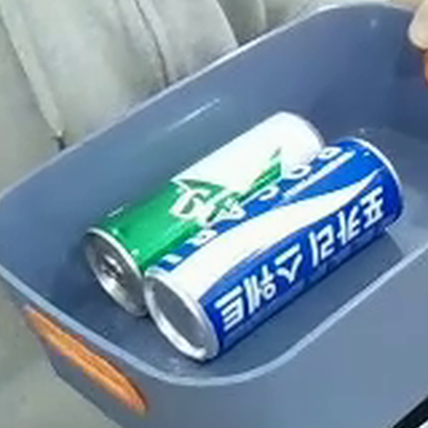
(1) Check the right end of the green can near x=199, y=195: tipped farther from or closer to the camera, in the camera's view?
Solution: Farther from the camera.
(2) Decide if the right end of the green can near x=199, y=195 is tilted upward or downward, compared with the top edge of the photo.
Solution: Upward.
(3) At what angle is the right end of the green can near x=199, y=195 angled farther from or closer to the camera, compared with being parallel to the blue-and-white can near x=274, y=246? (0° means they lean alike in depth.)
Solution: Closer to the camera by 4°.
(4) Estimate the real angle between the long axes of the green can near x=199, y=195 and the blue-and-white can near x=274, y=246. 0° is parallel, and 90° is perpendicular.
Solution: 4°.
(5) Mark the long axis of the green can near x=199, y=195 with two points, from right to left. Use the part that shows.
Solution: x=310, y=123 and x=90, y=271
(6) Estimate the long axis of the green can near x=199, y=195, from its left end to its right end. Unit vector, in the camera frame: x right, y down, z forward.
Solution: [0.74, -0.53, 0.42]
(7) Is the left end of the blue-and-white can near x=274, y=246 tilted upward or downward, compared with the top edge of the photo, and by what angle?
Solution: Downward by 37°.
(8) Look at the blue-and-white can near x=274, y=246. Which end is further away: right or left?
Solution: The right end.
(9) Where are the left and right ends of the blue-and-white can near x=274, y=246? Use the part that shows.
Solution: x=163, y=334 and x=387, y=162
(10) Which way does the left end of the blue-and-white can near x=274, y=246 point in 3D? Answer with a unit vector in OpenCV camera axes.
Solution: [-0.71, 0.53, -0.47]
